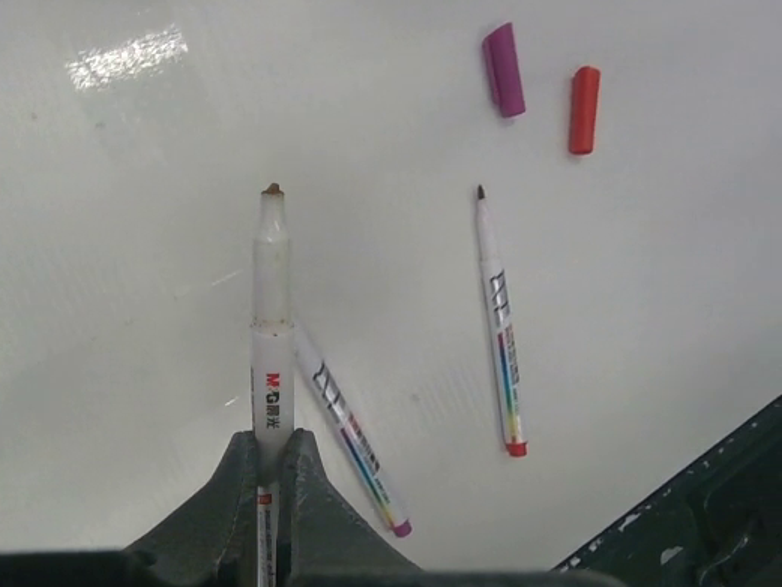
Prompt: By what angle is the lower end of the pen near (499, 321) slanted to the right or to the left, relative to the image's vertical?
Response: To the right by 8 degrees

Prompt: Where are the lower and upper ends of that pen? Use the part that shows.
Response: (517, 457) and (480, 186)

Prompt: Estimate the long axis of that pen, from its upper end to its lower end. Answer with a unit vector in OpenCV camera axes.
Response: x=0.16, y=0.99, z=0.02

